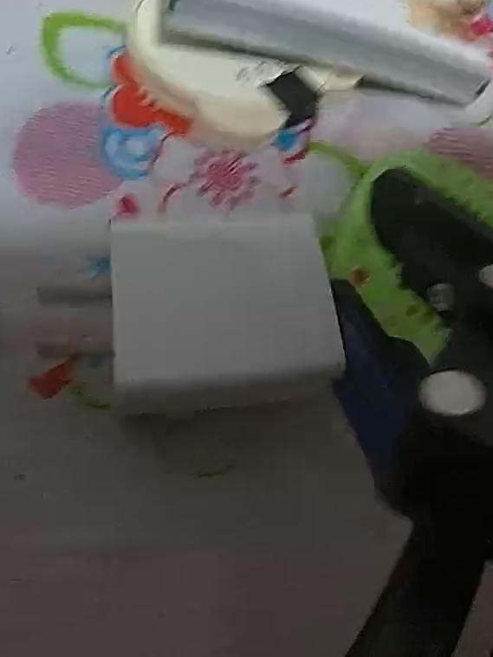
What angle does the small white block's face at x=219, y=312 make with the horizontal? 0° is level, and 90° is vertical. 1 degree
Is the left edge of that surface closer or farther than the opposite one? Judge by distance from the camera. closer
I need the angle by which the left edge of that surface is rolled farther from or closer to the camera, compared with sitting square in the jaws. closer to the camera by 1 degree
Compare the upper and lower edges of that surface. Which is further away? the upper edge
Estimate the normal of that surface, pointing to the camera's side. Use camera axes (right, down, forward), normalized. (0.22, -0.34, -0.91)
